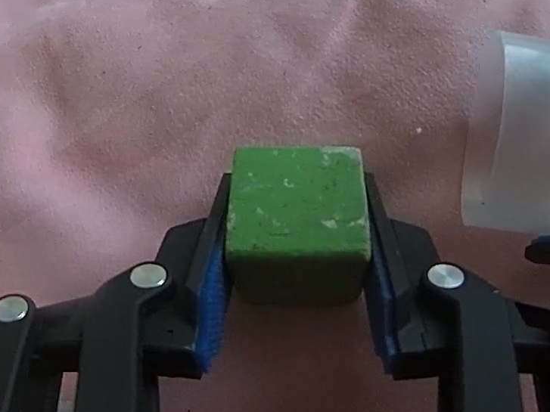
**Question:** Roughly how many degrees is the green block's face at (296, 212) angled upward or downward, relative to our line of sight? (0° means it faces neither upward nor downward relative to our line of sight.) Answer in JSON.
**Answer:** {"direction": "up", "degrees": 30}

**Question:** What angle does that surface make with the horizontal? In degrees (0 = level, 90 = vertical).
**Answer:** 16 degrees.

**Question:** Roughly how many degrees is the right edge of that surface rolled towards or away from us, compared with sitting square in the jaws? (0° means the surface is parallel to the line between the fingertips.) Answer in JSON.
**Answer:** {"direction": "towards", "degrees": 1}

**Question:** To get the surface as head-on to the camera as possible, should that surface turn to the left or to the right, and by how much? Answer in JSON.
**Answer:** {"turn": "none", "degrees": 0}

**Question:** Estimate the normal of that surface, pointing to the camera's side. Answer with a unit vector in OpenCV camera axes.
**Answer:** (-0.04, -0.51, -0.86)

